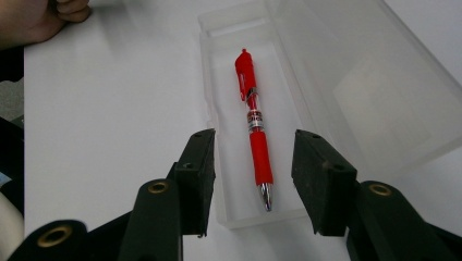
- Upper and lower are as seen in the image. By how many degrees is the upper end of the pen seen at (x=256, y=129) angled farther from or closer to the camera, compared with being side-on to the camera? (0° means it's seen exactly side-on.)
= 35° farther.
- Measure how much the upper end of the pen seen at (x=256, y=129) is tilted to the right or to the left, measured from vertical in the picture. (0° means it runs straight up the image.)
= 10° left.
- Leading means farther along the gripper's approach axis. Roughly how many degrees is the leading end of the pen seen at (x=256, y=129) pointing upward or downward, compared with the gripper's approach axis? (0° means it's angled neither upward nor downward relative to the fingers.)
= 40° up.
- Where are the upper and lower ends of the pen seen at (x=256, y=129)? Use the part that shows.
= (x=241, y=49) and (x=270, y=210)
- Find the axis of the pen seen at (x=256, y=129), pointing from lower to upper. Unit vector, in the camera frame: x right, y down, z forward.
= [-0.09, -0.84, 0.53]
